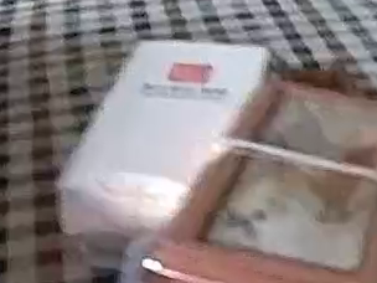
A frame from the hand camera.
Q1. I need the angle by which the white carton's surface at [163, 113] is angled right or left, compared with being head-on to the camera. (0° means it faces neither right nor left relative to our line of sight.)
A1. left by 4 degrees

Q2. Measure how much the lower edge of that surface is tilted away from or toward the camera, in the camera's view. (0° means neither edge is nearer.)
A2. toward the camera by 59 degrees

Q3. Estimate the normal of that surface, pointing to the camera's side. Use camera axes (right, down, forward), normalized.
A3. [-0.02, -0.84, -0.55]

